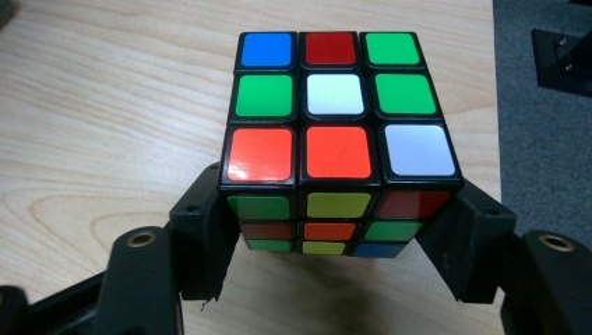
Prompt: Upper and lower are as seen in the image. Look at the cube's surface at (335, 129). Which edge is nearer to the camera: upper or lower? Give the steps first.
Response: Normal (right, down, forward): x=-0.02, y=-0.47, z=-0.88
Result: the lower edge

